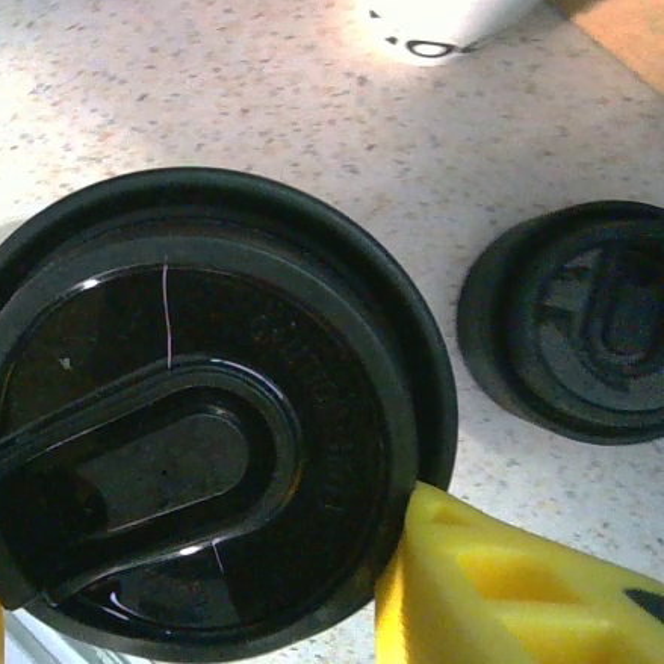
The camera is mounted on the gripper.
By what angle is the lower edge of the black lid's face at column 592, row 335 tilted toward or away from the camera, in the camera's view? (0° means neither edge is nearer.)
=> away by 2 degrees
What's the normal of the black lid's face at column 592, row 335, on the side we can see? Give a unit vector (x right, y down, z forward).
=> (0.05, 0.04, -1.00)
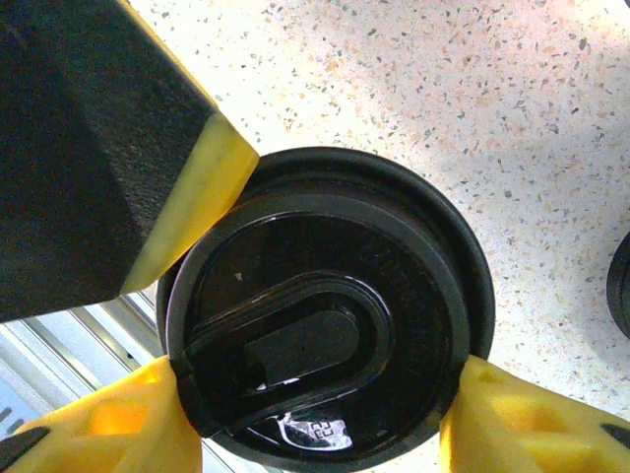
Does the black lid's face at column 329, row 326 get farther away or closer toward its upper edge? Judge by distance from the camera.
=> closer
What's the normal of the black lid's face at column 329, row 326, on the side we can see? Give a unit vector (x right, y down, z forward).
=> (-0.04, 0.20, -0.98)
